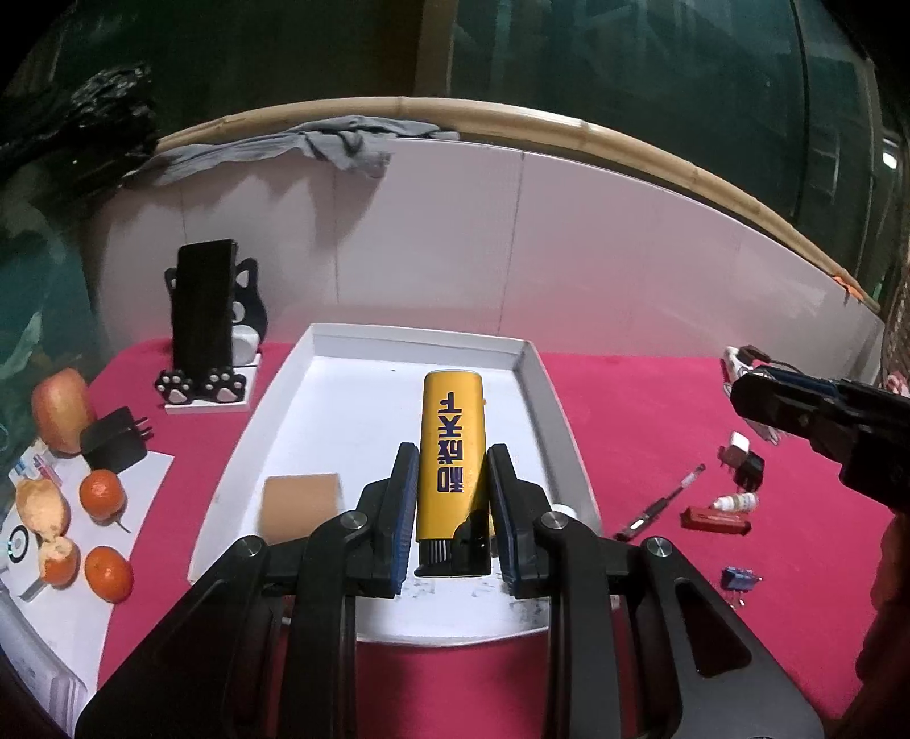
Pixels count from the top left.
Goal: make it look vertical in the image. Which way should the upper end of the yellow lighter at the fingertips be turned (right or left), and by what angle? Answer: 0°
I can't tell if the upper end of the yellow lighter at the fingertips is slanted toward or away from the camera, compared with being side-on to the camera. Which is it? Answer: away from the camera
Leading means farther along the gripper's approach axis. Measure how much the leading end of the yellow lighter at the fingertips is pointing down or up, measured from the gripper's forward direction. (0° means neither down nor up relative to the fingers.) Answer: up by 40°
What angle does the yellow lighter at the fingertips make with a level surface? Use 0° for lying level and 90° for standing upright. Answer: 20°
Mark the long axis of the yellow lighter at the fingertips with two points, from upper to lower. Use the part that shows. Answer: (x=453, y=370) and (x=452, y=576)
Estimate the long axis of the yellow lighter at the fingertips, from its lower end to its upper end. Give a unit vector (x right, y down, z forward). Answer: x=0.00, y=-0.82, z=0.58
